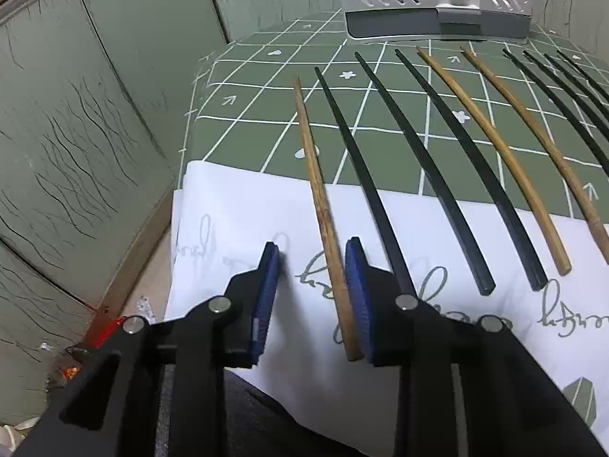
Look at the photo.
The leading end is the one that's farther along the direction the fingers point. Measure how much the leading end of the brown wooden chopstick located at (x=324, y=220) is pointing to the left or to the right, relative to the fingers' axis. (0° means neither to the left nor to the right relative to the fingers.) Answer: 9° left.
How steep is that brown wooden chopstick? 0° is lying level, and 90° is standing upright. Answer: 2°.
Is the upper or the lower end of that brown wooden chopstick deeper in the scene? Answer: Upper.
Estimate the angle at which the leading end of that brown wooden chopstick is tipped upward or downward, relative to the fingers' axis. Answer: 29° up.
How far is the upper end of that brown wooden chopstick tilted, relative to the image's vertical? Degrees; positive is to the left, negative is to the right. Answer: 12
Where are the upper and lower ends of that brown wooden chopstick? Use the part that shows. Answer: (x=293, y=78) and (x=354, y=360)
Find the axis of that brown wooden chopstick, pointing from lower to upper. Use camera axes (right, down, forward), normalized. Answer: [-0.12, -0.80, 0.58]
